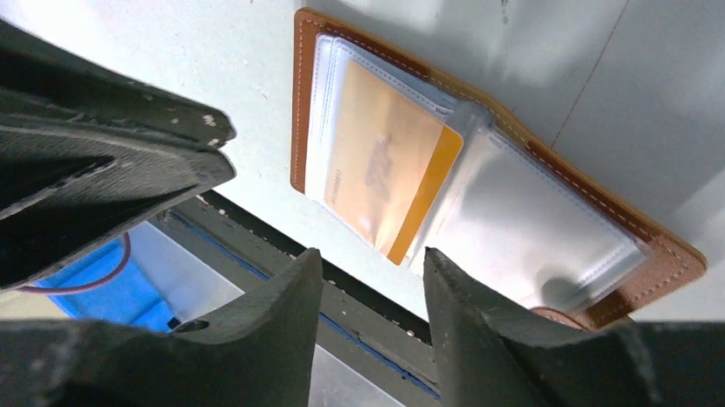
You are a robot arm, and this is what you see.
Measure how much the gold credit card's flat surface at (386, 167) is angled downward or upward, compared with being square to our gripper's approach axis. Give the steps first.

Normal (right, down, forward): [-0.60, 0.54, -0.59]
Fingers: [0.02, -0.76, 0.65]
Result: Up by 8 deg

